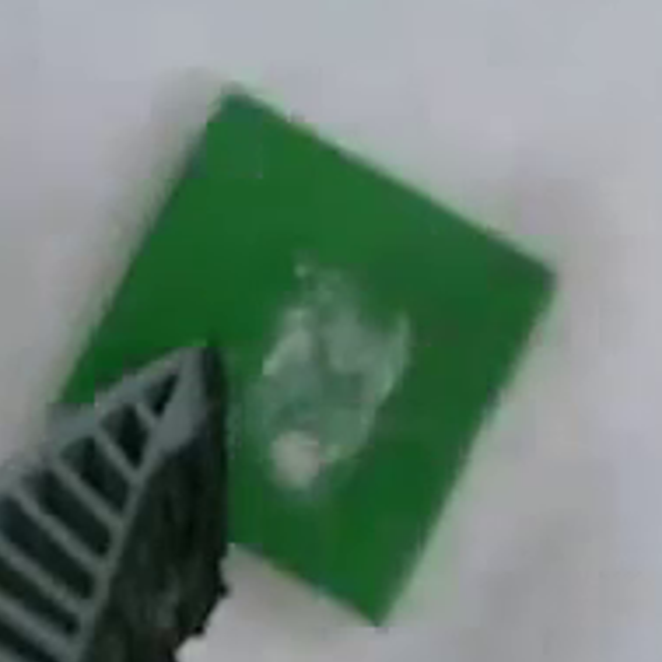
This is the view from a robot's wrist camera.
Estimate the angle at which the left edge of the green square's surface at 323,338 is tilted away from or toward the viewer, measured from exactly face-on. Away by 2°.
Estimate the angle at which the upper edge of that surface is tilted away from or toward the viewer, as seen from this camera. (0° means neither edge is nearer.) Away by 2°.
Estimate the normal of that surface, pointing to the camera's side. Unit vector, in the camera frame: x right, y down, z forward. [-0.02, -0.03, -1.00]
